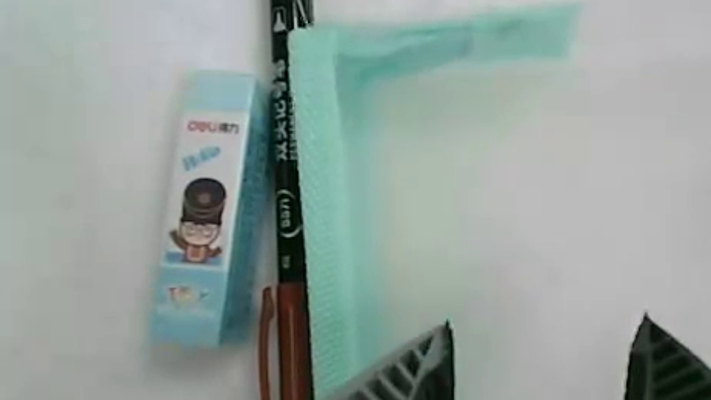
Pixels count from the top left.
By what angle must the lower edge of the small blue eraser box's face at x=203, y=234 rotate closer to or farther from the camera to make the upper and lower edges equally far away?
Turn it farther from the camera by 7 deg.

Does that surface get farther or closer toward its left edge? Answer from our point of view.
Farther.

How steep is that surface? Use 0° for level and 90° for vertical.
4 deg.

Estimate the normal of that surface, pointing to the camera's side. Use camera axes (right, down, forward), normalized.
(-0.29, -0.16, -0.94)

